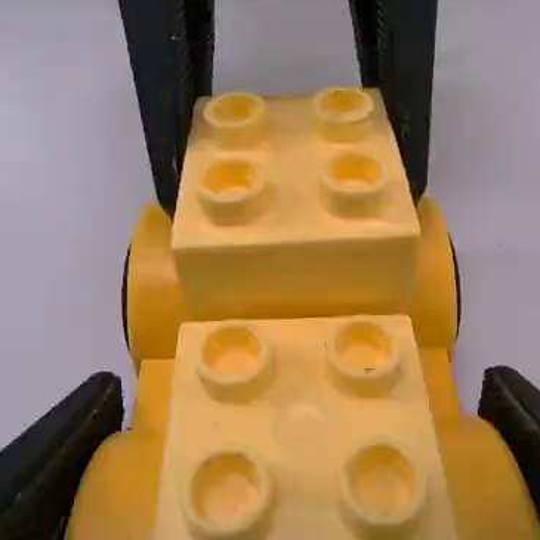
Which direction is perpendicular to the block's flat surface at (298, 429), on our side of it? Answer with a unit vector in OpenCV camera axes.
[-0.07, -0.64, -0.77]
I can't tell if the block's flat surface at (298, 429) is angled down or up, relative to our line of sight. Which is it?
Up.
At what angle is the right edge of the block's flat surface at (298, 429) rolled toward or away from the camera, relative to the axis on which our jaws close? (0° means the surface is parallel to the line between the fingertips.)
Toward the camera by 1°.
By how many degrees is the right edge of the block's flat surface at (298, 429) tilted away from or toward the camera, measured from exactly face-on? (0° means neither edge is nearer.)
Toward the camera by 2°.
